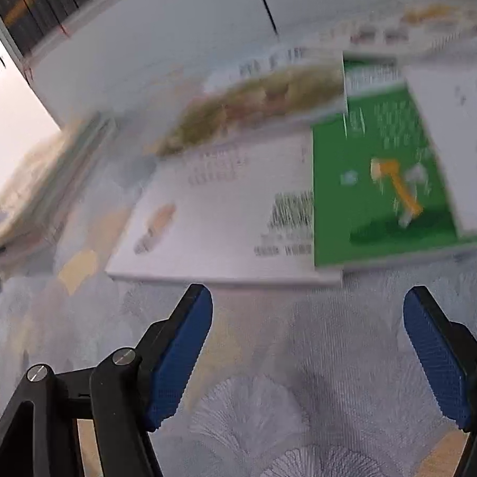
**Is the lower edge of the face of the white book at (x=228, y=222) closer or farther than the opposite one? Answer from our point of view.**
closer

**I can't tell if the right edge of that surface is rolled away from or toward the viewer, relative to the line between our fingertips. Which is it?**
toward

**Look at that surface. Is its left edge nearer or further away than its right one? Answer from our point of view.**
further away

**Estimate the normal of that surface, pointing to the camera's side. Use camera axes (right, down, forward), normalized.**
[-0.45, -0.54, -0.71]

